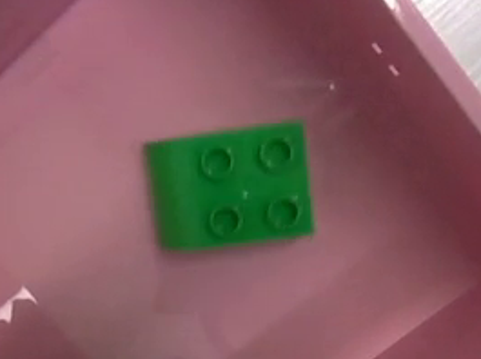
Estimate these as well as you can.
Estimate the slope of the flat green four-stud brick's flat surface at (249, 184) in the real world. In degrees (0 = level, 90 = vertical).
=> 5°
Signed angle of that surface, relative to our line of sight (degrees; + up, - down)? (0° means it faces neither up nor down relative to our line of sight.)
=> -11
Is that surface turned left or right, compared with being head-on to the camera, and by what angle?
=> left by 4°
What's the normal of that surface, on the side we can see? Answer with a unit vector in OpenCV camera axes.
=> x=-0.09, y=0.19, z=-0.98
